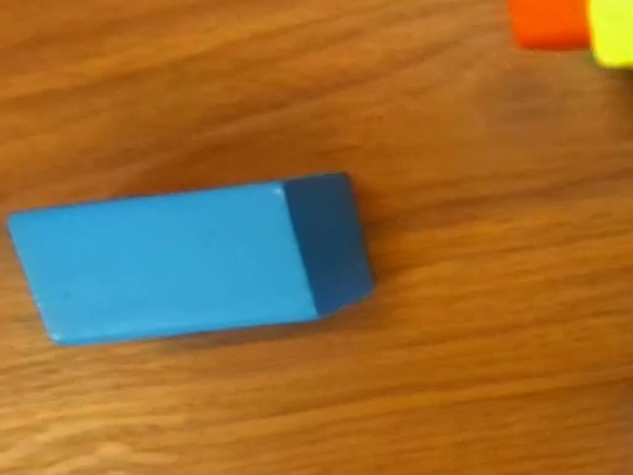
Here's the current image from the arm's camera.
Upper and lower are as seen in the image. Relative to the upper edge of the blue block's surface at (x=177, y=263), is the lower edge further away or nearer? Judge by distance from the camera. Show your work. Normal (right, down, forward): x=-0.44, y=0.15, z=-0.88
Result: Further away
